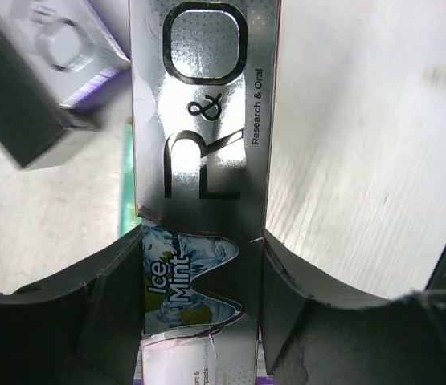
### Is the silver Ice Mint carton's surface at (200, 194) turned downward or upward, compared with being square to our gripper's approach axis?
Up

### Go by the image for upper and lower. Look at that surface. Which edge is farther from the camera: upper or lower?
Lower

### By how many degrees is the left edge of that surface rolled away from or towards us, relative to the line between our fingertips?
Away by 1°

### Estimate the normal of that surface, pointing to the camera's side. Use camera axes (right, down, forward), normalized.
[-0.01, 0.26, -0.97]

